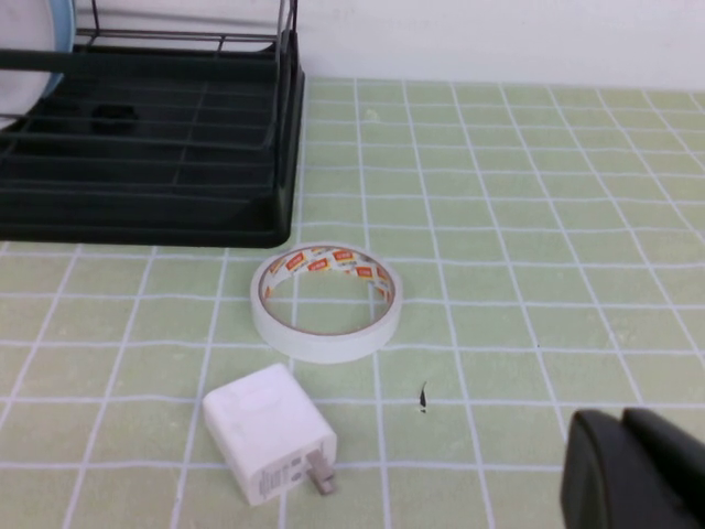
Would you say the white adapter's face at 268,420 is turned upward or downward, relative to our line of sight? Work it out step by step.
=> Normal (right, down, forward): [0.07, -0.76, -0.64]
Result: Up.
